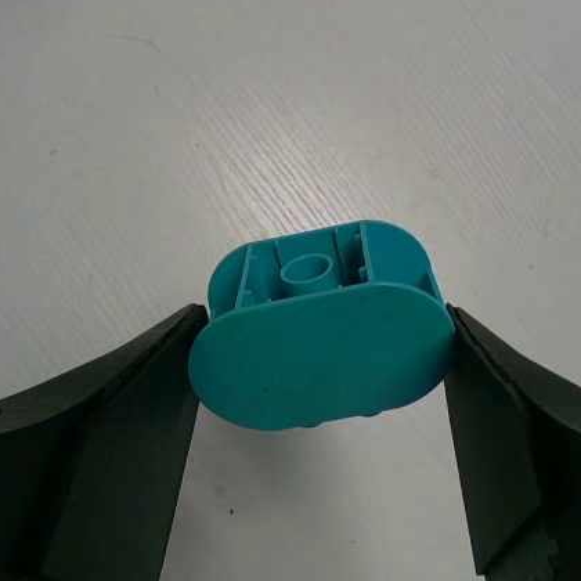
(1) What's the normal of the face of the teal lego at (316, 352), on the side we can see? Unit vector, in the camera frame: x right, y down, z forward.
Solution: [-0.02, 0.56, -0.83]
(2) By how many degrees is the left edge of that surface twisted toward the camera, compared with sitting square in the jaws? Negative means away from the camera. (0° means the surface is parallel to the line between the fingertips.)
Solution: 4
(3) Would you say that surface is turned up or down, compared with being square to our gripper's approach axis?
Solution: up
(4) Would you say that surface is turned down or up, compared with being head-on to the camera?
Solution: down
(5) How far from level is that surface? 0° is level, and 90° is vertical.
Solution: 41 degrees
